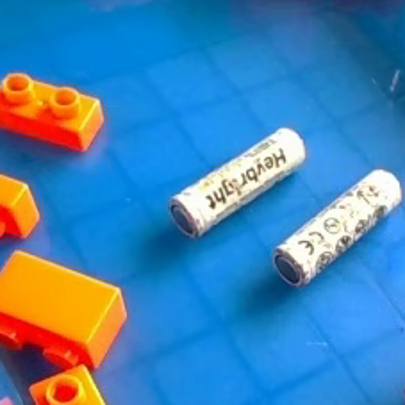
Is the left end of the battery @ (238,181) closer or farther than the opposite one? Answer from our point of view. Closer
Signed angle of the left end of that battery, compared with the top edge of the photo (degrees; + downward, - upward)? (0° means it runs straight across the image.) 33
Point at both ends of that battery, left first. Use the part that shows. (175,222) and (301,139)
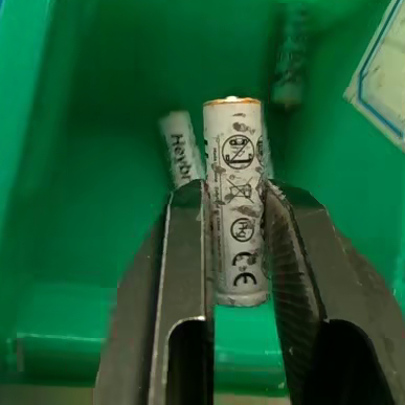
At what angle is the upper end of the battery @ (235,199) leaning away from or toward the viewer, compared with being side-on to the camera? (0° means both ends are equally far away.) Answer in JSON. {"direction": "toward", "degrees": 1}
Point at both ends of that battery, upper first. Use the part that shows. (231,97) and (239,306)
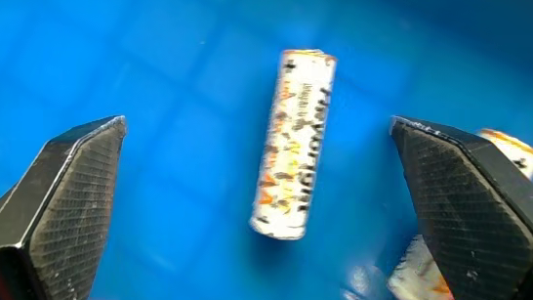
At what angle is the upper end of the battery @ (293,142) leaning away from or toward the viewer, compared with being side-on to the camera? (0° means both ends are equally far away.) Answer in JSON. {"direction": "toward", "degrees": 5}
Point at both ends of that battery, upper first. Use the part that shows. (313,49) and (273,237)
